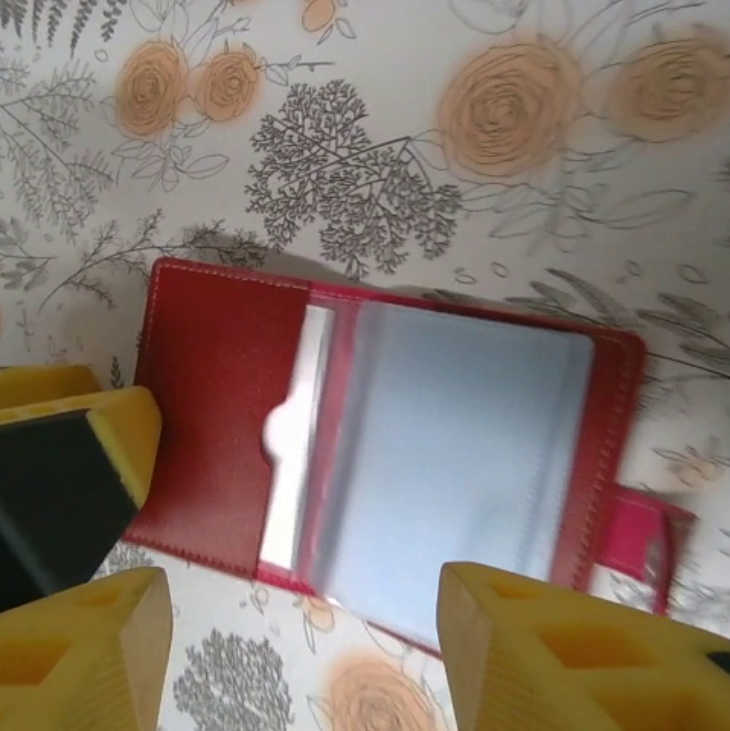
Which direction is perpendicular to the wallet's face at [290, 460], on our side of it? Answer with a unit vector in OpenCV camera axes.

(-0.26, 0.02, -0.97)

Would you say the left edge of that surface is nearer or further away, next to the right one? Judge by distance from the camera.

further away

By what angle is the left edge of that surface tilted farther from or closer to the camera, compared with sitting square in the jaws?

21 deg farther

